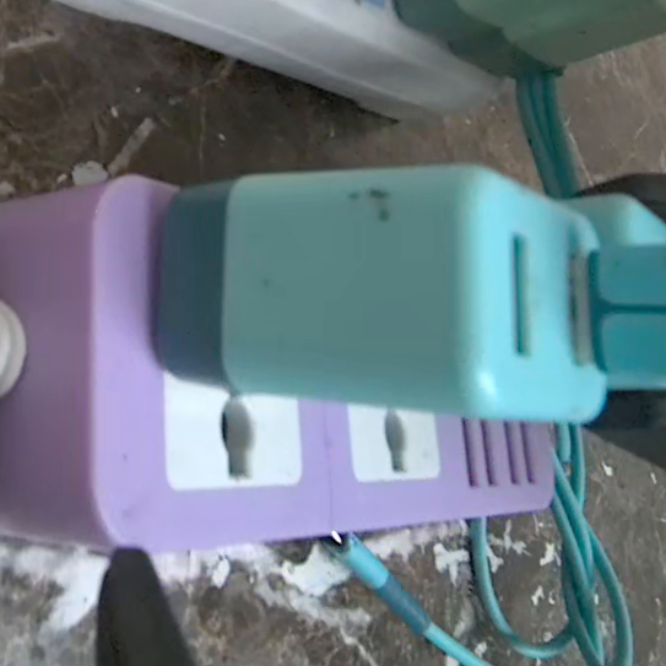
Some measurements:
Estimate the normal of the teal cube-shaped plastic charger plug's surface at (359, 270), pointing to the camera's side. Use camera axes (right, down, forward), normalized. x=-0.31, y=-0.01, z=-0.95
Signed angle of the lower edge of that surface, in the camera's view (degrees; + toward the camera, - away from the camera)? 4
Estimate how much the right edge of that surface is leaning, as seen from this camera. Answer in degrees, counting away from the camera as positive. -17
